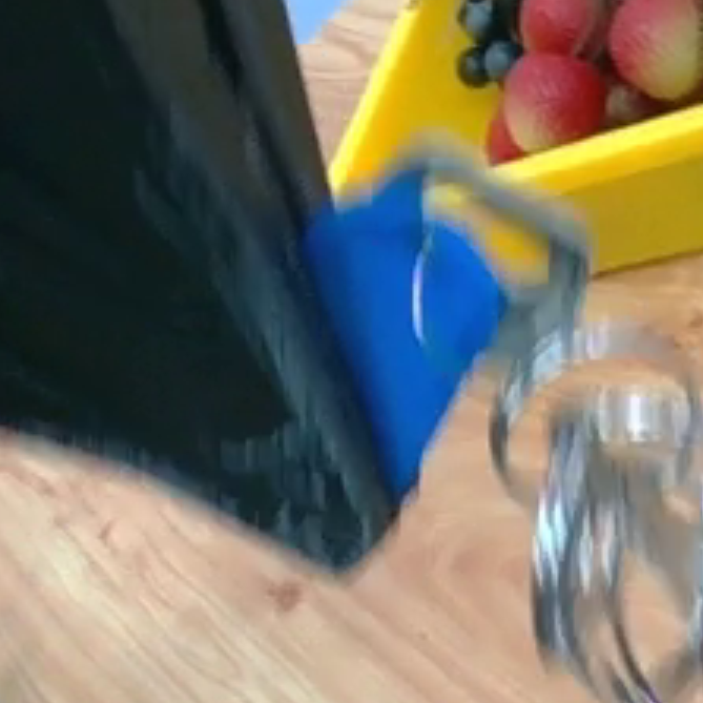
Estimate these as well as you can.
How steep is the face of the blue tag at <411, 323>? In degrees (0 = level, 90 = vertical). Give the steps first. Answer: Normal (right, down, forward): x=-0.25, y=0.54, z=-0.81
Up: x=-0.53, y=-0.66, z=-0.53
Result: 78 degrees
